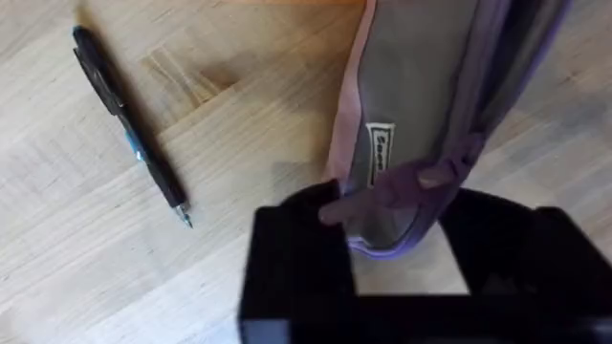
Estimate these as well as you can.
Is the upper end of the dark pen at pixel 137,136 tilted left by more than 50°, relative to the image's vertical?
No.
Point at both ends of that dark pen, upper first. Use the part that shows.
70,28 and 193,225
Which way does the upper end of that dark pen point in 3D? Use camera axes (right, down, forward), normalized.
[-0.46, -0.87, -0.18]
